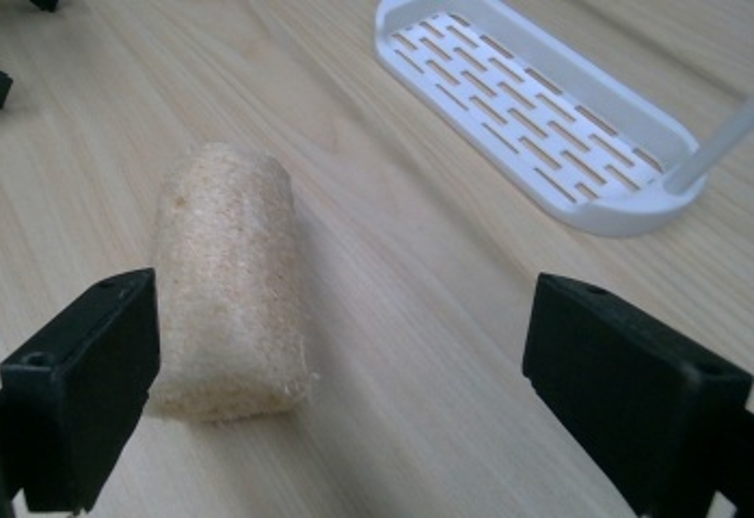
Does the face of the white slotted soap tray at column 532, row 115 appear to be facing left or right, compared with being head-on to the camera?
right

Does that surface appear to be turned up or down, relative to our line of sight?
up

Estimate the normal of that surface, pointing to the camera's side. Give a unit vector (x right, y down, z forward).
x=0.12, y=-0.50, z=-0.86

